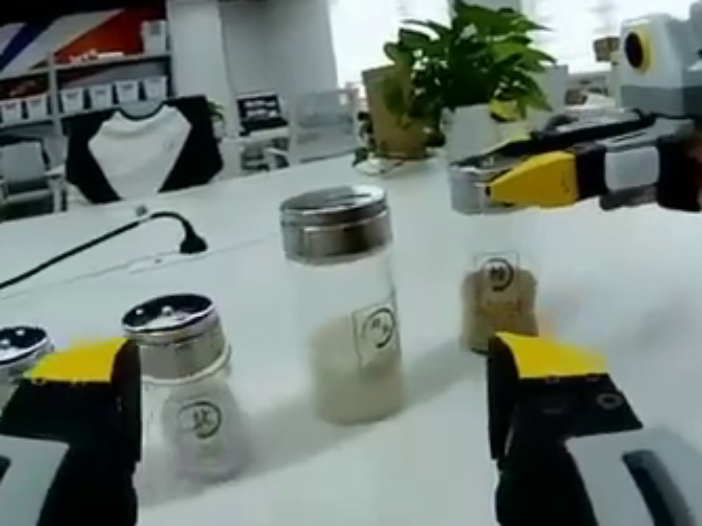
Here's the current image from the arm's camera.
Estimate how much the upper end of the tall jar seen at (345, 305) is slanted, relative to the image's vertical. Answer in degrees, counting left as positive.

7

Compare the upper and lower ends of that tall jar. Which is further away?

Lower

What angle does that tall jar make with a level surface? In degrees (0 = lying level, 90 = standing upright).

88 degrees

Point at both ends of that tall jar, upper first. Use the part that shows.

(330, 188) and (360, 422)

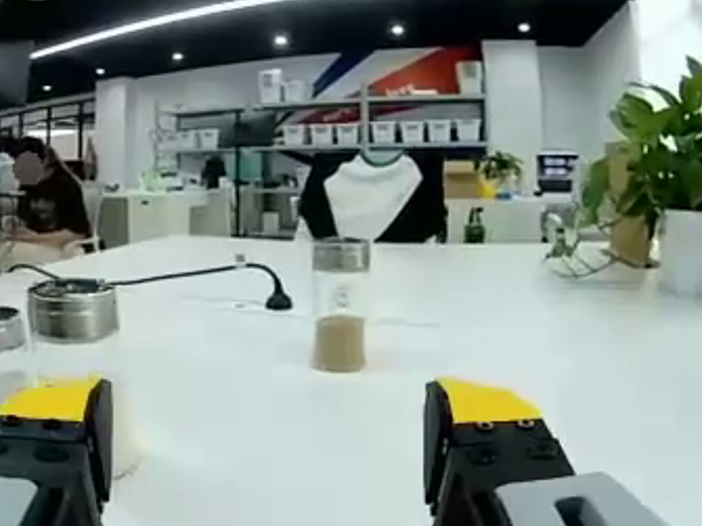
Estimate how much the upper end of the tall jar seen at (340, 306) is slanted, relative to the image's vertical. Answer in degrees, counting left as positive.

-2

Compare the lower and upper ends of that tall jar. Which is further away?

Lower

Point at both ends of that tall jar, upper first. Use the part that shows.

(342, 239) and (337, 372)

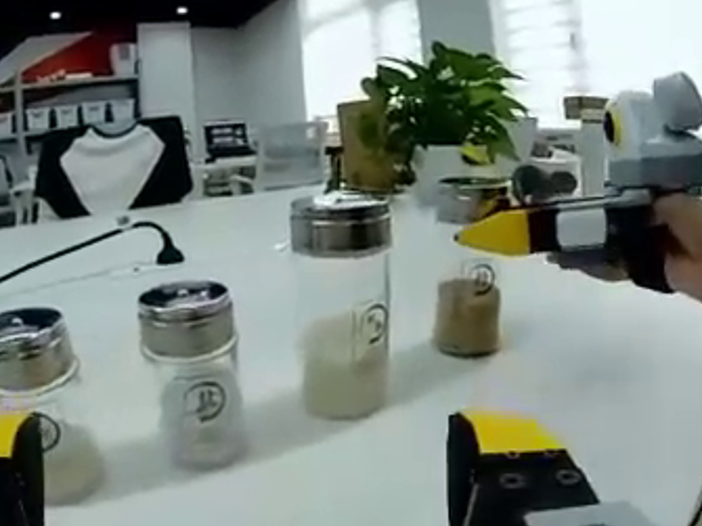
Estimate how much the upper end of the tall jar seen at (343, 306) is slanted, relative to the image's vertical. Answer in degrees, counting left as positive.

-1

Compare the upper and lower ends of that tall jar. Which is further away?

Lower

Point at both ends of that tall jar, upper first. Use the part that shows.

(342, 193) and (339, 418)

